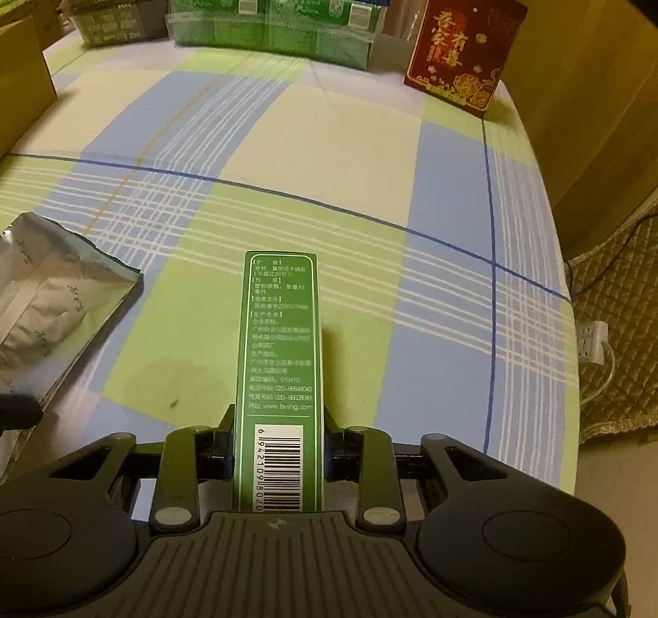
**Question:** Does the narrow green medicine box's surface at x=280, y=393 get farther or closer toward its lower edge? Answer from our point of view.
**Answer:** closer

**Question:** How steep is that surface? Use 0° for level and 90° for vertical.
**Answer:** 3 degrees

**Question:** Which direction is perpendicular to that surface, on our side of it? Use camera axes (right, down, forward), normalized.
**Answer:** (0.14, -0.47, -0.87)

